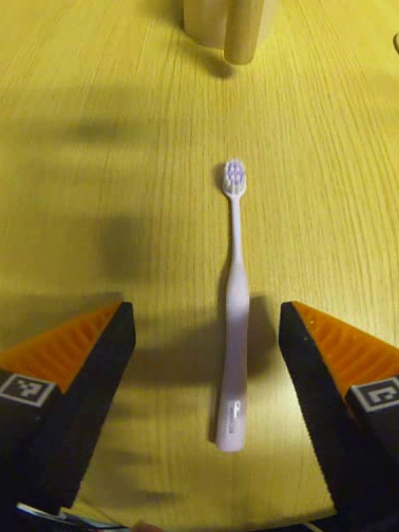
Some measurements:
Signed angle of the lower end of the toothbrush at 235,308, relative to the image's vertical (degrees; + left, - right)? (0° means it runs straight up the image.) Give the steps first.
Ends: lower 231,452; upper 235,158
Result: 1

